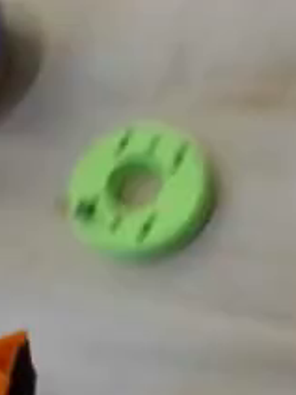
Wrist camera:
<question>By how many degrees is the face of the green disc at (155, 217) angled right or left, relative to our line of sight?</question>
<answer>Left by 20 degrees.</answer>
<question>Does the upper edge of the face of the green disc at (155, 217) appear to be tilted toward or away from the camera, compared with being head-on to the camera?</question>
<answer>Away.</answer>
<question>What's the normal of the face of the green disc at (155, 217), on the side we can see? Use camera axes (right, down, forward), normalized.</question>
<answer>x=-0.32, y=-0.43, z=-0.84</answer>
